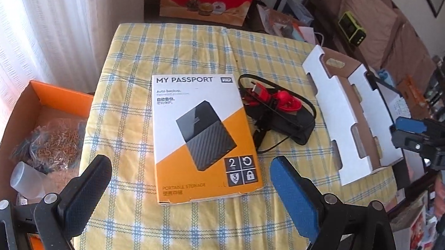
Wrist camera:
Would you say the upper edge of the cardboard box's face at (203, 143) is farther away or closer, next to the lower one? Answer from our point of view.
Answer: farther away
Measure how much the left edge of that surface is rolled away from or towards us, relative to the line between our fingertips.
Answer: towards us by 7°
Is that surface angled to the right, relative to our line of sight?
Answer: yep
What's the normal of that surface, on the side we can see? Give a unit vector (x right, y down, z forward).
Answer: (0.27, -0.44, -0.86)
